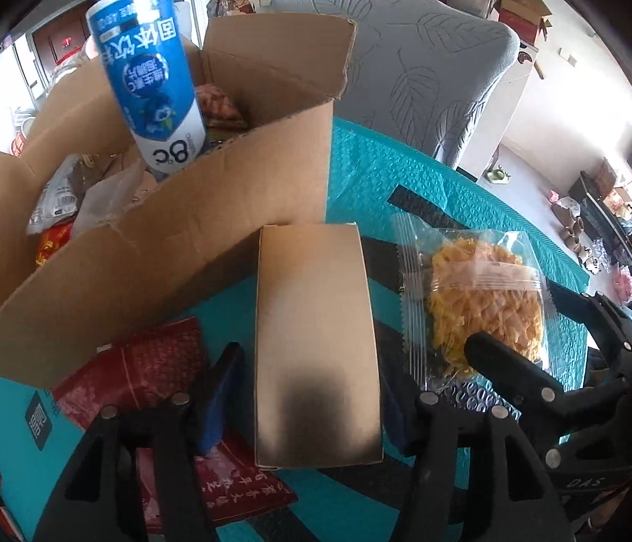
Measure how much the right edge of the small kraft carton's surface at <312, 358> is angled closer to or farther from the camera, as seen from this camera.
farther by 1 degree
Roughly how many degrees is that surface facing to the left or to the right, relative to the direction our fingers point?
left by 2 degrees
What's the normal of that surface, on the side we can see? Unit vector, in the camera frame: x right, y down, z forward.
x=0.03, y=-0.43, z=-0.90
